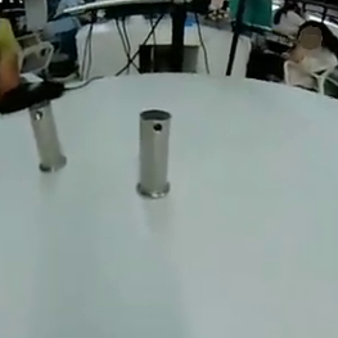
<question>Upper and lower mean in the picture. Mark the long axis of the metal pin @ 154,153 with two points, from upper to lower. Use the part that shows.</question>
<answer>154,109 and 153,198</answer>
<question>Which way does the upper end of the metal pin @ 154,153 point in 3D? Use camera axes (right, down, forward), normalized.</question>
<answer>x=0.04, y=-0.83, z=-0.55</answer>
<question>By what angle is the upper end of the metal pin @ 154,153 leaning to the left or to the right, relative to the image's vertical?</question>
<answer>0 deg</answer>
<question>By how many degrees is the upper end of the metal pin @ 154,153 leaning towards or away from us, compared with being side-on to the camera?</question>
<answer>towards by 31 deg</answer>
